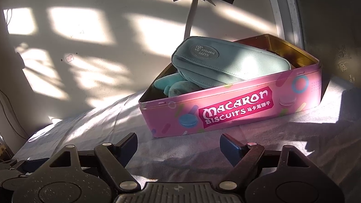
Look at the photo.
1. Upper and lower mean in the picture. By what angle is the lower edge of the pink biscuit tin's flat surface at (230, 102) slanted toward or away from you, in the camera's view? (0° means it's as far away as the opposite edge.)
away by 30°
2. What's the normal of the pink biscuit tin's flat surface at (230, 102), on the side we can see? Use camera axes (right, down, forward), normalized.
[-0.20, 0.49, -0.85]
